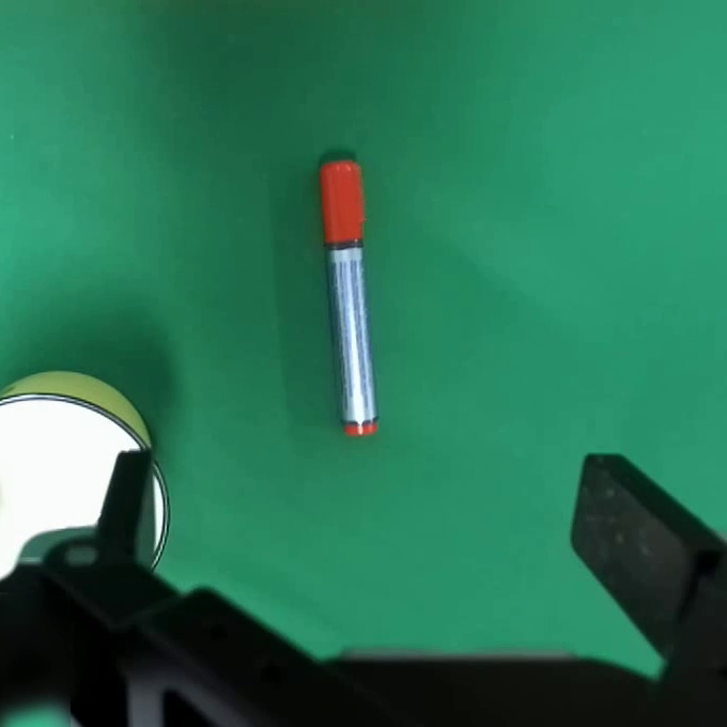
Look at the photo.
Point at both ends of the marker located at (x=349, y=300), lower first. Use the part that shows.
(x=361, y=435) and (x=337, y=159)

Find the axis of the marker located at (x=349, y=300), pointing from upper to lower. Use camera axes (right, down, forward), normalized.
(0.08, 0.98, 0.20)

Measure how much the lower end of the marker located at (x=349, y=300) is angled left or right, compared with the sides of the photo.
right by 5°

